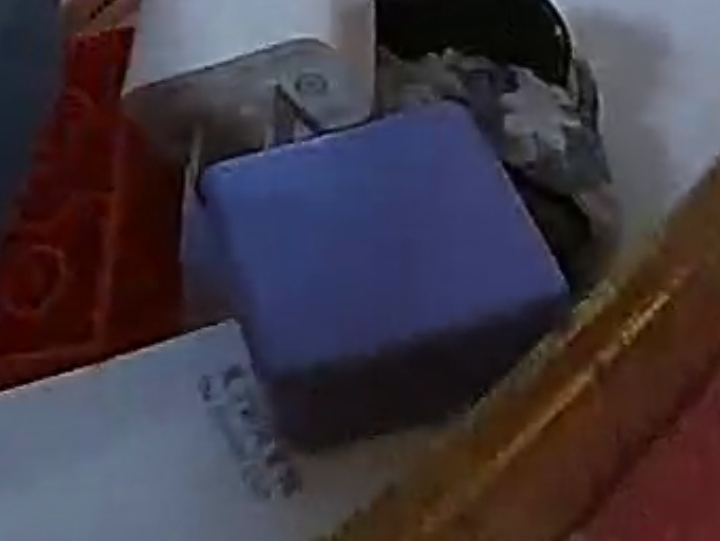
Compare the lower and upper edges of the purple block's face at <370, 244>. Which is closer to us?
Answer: the lower edge
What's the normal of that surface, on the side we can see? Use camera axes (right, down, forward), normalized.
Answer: x=-0.14, y=-0.56, z=-0.82
